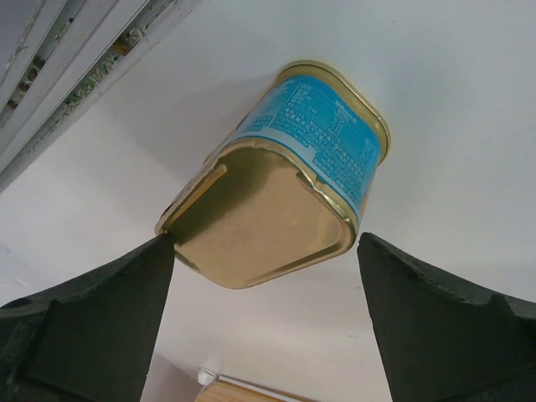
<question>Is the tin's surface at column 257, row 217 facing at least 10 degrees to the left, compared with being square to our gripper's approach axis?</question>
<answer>yes</answer>
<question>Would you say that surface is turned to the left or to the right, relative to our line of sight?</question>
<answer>to the left</answer>
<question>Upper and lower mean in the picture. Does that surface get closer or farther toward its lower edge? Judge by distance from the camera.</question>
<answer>farther</answer>
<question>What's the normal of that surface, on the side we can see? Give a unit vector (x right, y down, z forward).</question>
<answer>x=-0.34, y=0.64, z=-0.69</answer>
